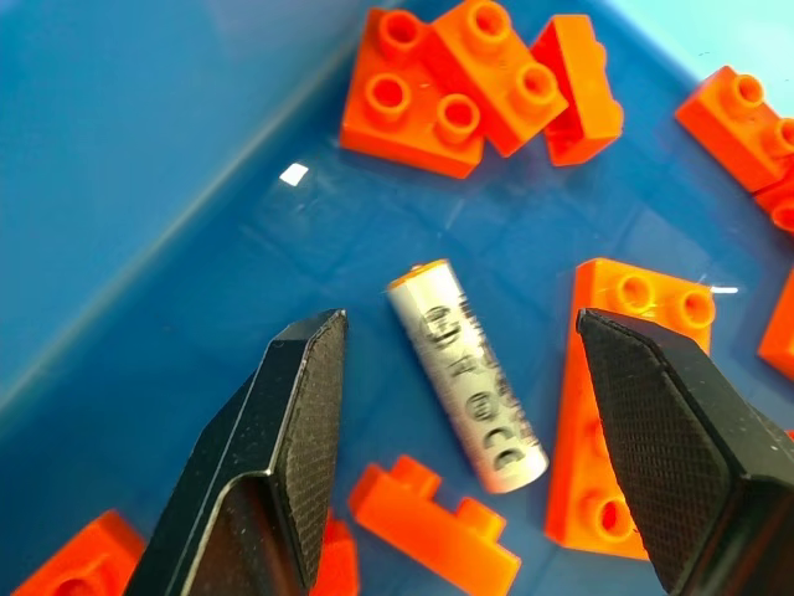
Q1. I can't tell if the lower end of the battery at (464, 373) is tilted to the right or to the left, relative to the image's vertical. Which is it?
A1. To the right.

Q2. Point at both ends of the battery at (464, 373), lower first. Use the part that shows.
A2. (517, 489) and (415, 266)

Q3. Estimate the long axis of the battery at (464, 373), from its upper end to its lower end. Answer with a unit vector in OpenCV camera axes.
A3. (0.42, 0.91, -0.04)

